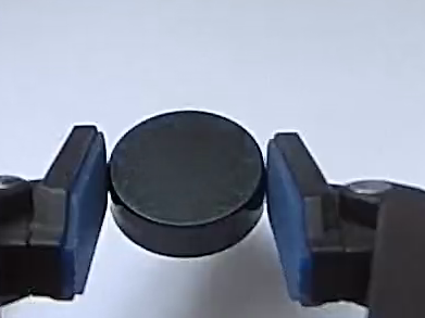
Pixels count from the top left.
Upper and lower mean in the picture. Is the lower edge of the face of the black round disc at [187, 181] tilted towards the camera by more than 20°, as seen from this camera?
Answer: yes
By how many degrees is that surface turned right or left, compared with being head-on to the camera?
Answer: left by 6°
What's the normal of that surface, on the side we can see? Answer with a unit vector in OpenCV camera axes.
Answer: [-0.06, -0.63, -0.77]
